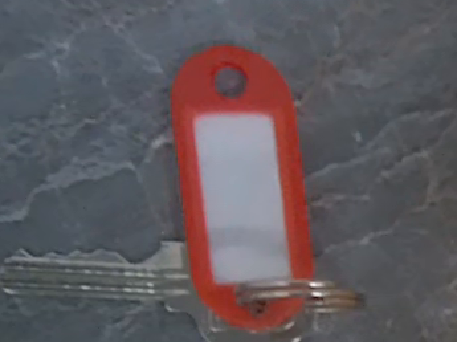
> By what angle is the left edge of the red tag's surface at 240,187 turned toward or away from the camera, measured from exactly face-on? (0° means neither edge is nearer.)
4 deg away.
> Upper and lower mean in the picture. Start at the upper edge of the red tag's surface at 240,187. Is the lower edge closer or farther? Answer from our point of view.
Closer.
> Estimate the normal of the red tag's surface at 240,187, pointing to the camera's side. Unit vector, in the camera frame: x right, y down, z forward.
x=-0.08, y=-0.30, z=-0.95
